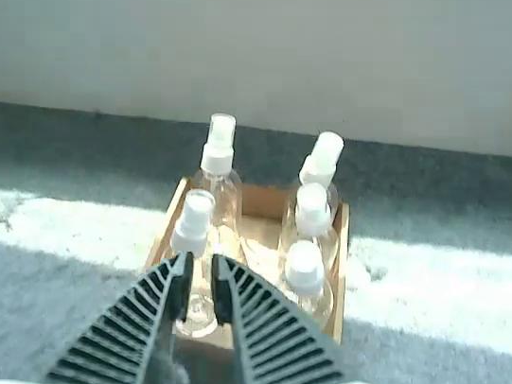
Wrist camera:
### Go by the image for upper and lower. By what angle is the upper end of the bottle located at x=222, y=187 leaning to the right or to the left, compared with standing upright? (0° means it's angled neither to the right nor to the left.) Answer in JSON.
{"direction": "left", "degrees": 4}

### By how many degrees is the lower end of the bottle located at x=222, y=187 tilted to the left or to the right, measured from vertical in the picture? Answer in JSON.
{"direction": "right", "degrees": 7}

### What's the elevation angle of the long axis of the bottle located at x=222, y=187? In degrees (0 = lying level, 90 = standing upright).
83 deg

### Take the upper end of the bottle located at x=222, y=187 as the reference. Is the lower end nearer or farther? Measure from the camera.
farther

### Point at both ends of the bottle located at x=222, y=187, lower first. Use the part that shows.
x=231, y=260 and x=214, y=114

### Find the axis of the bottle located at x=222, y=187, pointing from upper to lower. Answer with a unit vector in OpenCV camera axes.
[0.04, 0.73, 0.68]

